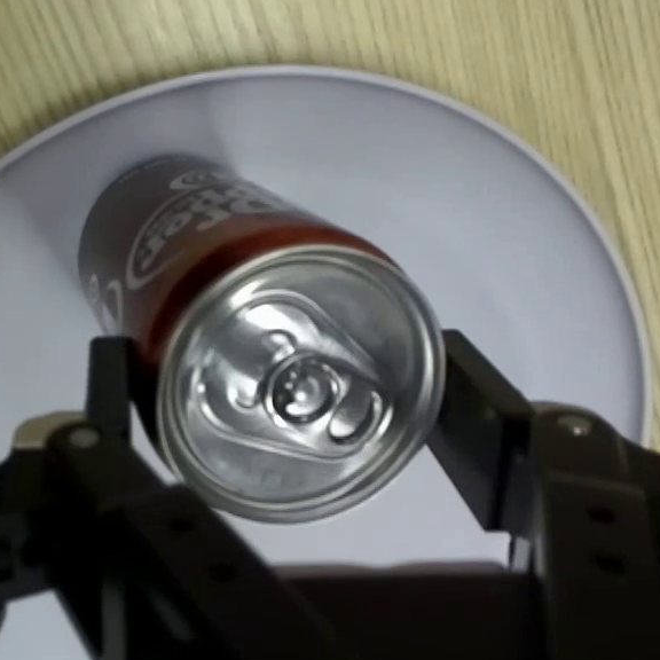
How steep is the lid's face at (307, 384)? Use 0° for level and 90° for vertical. 9 degrees.
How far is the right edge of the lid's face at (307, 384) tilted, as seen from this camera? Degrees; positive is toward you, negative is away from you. -15
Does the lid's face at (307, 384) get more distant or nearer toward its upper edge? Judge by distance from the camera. Nearer.
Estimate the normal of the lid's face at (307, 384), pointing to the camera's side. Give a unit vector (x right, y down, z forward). (0.28, 0.21, -0.94)
